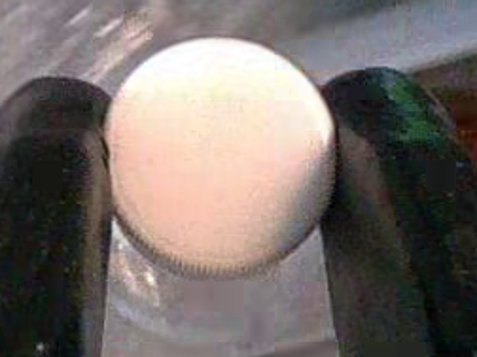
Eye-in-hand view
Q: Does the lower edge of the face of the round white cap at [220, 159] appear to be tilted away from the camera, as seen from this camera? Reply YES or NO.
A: NO
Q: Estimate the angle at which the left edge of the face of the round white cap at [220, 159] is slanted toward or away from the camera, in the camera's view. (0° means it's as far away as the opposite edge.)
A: 1° toward the camera
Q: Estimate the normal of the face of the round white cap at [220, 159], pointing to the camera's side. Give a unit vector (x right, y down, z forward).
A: x=0.05, y=-0.17, z=-0.98
